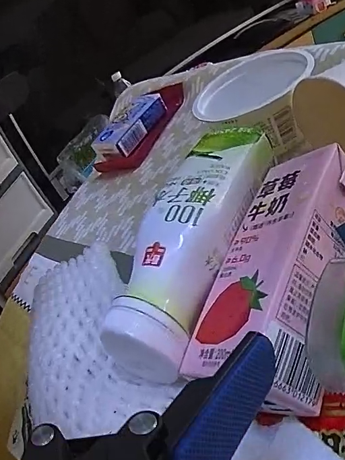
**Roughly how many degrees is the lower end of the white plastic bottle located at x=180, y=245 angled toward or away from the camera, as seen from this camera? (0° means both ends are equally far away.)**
36 degrees toward the camera

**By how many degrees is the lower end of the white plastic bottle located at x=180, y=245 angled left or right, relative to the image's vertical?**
23 degrees left

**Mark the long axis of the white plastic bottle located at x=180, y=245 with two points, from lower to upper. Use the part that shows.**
x=134, y=375 and x=244, y=121

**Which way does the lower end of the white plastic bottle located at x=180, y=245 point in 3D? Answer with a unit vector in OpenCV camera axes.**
[-0.39, 0.74, -0.55]

